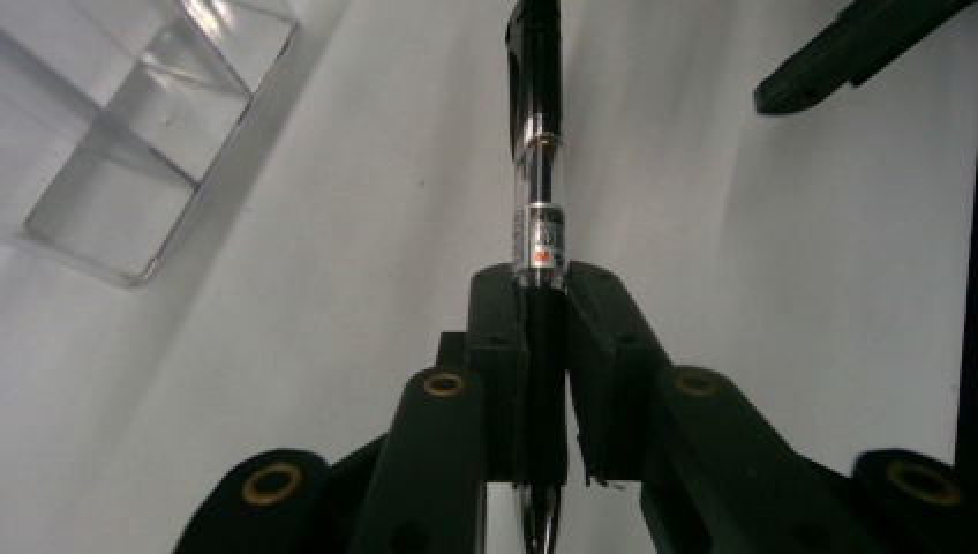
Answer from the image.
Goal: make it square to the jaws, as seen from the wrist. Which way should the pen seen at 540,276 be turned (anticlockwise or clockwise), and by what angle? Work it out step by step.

Ends: upper 534,0; lower 545,553
Axis, lower to upper (right, down, forward): x=0.01, y=-0.97, z=0.24
Fingers: x=0.00, y=-0.30, z=0.95
Result: 0 degrees.

